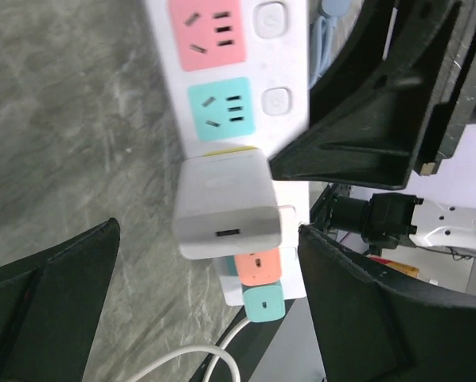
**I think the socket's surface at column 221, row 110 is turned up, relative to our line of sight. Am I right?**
no

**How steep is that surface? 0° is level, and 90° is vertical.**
51°

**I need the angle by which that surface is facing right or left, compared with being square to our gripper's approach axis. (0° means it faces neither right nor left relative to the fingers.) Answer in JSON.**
{"direction": "right", "degrees": 3}

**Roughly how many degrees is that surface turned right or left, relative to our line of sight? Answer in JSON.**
{"direction": "right", "degrees": 3}

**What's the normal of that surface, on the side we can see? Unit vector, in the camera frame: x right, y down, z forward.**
(0.09, 0.58, -0.81)

